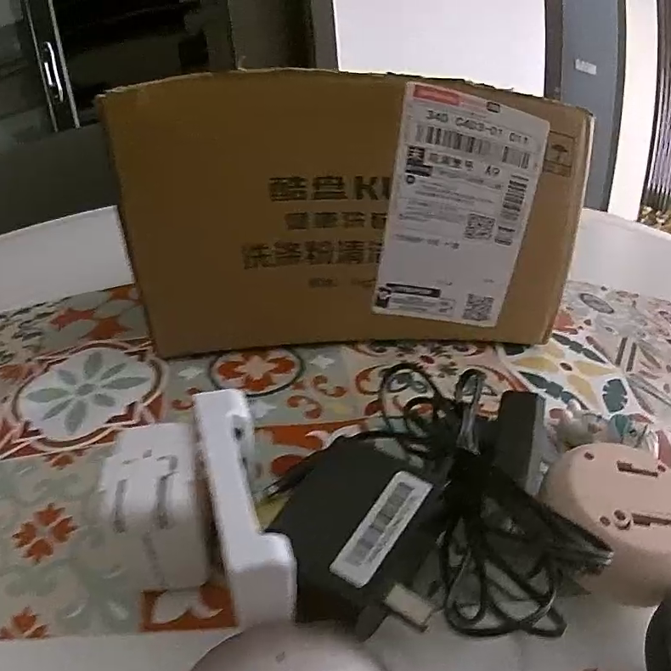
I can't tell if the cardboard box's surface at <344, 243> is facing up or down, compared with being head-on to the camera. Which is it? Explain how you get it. Normal (right, down, forward): (0.18, 0.51, -0.84)
Result: Down.
